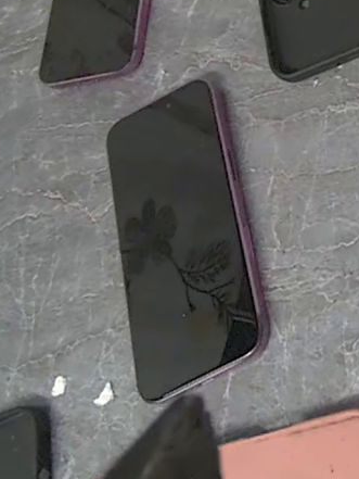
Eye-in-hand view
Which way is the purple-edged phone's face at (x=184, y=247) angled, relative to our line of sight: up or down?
Up
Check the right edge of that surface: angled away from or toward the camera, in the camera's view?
Toward the camera
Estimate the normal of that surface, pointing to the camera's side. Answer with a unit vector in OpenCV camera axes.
x=-0.61, y=-0.16, z=-0.77
